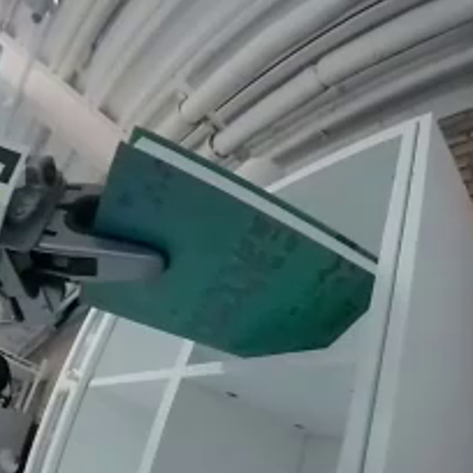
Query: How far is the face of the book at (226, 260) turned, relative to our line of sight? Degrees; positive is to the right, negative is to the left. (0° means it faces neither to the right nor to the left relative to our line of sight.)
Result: -13
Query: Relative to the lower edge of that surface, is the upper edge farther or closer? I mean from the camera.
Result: Closer.
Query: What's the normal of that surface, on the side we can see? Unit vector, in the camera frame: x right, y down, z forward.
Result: [-0.17, 0.49, -0.85]
